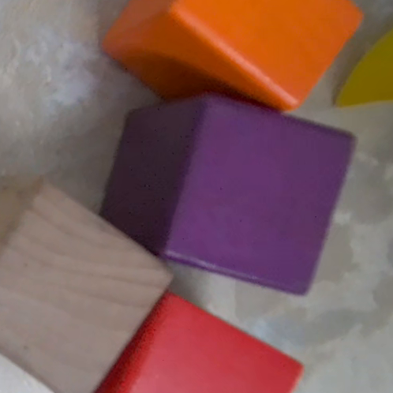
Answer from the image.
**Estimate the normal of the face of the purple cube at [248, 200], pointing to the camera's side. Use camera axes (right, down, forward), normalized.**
(0.49, 0.05, -0.87)

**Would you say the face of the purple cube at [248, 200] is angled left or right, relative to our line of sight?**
Right

